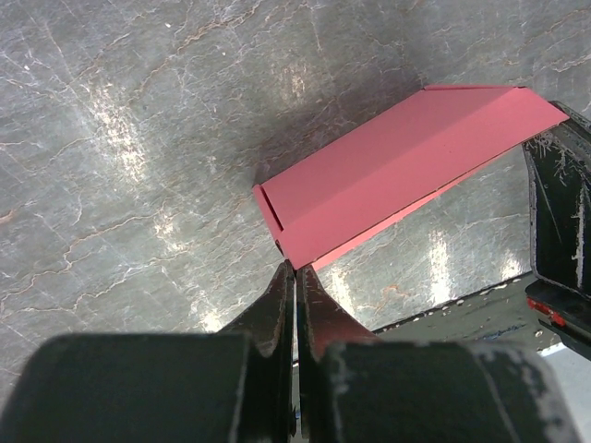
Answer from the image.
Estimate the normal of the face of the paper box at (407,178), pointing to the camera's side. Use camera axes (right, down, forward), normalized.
(-0.31, -0.53, -0.79)
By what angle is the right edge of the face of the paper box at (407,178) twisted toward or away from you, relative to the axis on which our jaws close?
Toward me by 17 degrees.
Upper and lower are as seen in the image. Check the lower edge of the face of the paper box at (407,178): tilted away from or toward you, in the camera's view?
Toward me.
